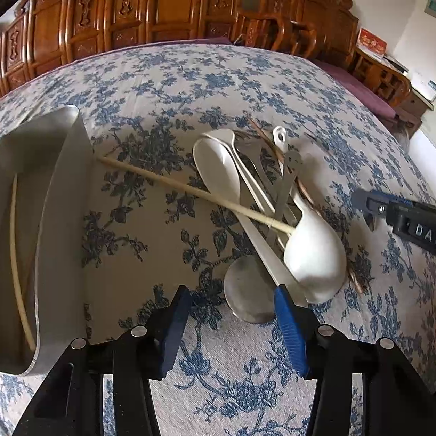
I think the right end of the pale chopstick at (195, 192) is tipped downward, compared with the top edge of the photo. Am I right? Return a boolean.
True
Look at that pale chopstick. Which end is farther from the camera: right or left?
The left end
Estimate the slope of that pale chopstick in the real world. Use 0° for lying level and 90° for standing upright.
4°
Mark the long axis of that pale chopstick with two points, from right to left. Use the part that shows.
(293, 231) and (96, 157)
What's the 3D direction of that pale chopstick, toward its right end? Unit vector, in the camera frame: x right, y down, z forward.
(0.91, 0.37, -0.19)
